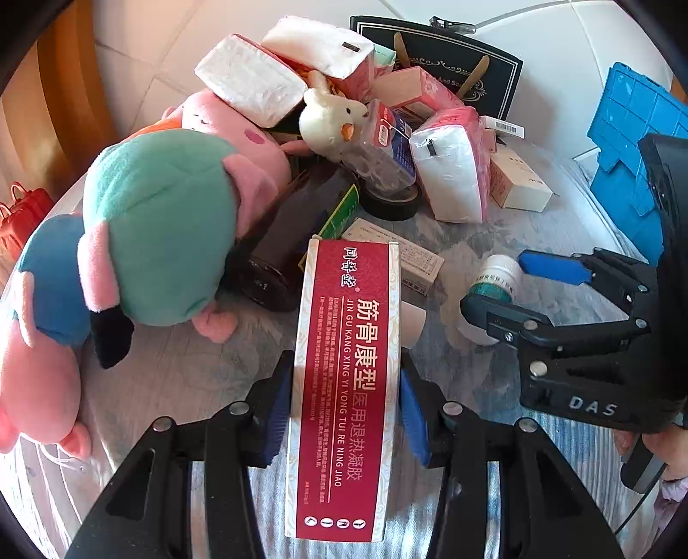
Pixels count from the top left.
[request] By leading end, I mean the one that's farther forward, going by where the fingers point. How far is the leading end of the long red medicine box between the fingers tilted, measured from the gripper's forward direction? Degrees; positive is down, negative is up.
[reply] -54
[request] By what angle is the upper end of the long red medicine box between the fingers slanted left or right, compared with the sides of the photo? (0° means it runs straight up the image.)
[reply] Right by 4°
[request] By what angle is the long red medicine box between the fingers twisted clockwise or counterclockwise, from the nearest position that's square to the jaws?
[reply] Clockwise by 5°
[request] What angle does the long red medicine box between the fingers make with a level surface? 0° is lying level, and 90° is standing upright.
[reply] 12°
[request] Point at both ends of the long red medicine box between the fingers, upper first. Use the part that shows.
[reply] (354,238) and (332,543)
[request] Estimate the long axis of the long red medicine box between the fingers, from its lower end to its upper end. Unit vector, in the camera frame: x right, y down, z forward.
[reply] x=0.07, y=-0.92, z=0.40
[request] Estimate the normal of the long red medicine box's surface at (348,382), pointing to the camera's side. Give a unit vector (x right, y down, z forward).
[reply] x=0.01, y=-0.39, z=-0.92
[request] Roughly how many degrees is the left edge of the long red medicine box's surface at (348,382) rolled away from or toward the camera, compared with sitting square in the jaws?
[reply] Away by 1°
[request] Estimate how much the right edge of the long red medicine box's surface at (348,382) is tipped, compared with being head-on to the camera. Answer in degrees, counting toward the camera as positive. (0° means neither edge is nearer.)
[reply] -1
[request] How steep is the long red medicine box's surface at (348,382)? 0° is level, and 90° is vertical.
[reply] 12°
